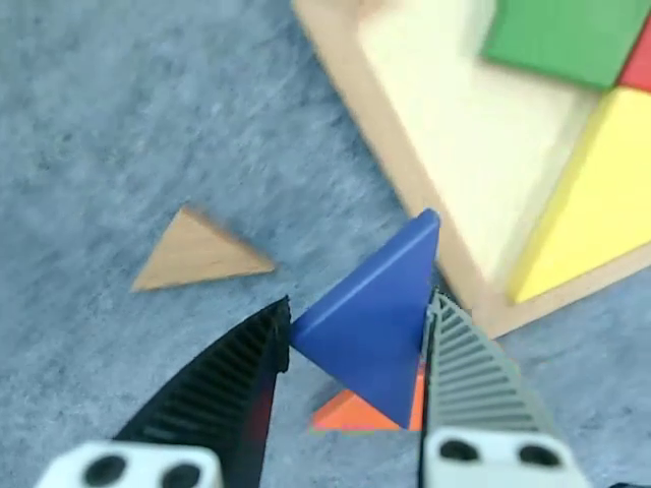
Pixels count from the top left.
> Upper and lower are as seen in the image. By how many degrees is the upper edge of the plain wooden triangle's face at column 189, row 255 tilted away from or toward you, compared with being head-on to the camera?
25 degrees toward me
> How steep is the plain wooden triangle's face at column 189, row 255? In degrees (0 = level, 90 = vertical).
3 degrees
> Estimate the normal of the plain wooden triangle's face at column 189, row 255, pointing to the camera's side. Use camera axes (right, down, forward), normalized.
(0.00, 0.38, -0.92)
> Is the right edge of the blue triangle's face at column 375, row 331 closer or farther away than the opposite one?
farther away
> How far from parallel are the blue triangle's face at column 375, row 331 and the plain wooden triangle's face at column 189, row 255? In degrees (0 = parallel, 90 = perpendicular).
10 degrees
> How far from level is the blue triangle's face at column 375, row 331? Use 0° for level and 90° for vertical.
10 degrees
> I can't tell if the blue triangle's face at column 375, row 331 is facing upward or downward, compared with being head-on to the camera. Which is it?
downward
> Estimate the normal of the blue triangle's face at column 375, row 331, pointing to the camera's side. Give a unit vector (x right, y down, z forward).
(0.17, 0.42, -0.89)
